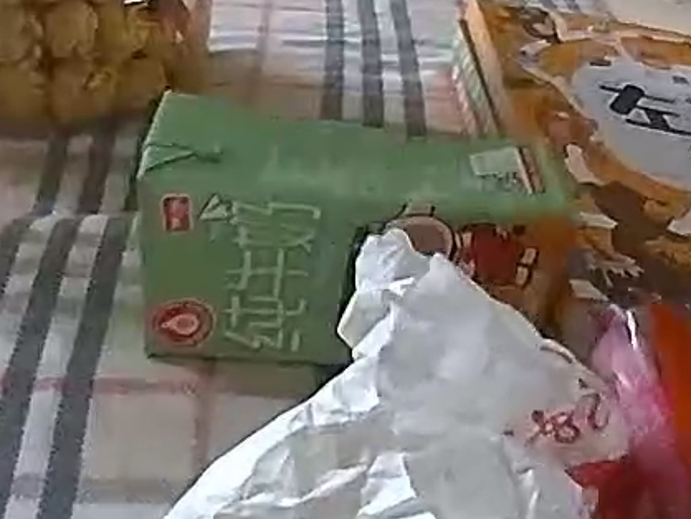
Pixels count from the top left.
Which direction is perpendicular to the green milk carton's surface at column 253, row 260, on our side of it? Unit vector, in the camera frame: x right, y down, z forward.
x=-0.01, y=0.48, z=-0.87

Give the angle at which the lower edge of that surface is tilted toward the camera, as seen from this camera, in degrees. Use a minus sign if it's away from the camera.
-29

